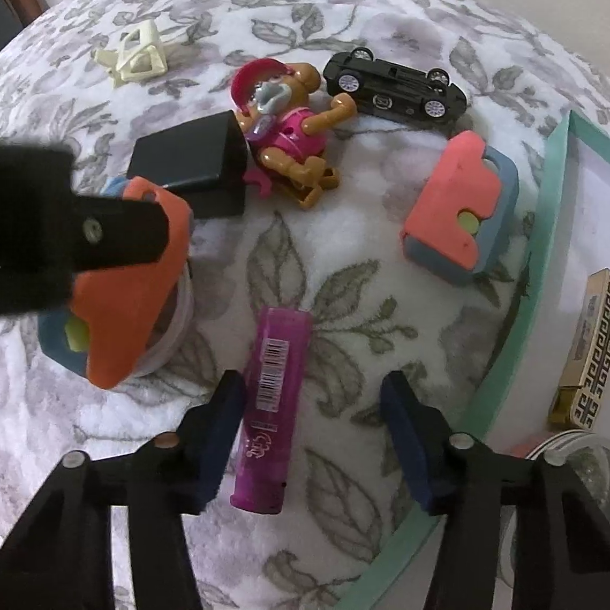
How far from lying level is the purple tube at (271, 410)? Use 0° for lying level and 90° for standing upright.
2°

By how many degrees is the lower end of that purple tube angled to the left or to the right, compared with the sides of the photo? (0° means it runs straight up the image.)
left by 8°

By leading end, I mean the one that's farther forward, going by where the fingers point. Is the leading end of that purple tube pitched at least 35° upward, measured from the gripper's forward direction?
yes

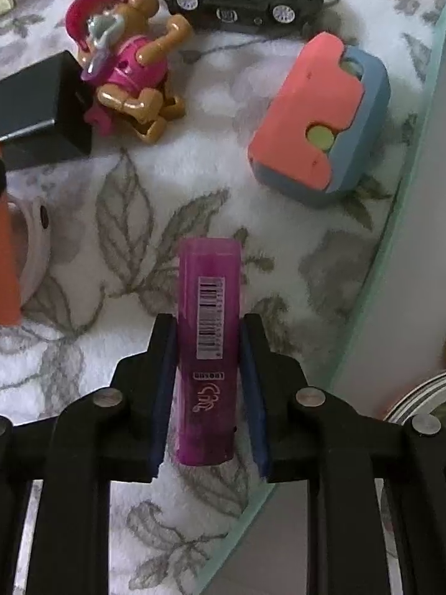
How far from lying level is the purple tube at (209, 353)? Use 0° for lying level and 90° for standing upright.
9°

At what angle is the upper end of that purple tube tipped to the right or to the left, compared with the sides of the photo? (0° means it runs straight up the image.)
right by 3°

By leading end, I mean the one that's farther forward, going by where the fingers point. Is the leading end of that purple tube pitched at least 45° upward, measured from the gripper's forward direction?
yes

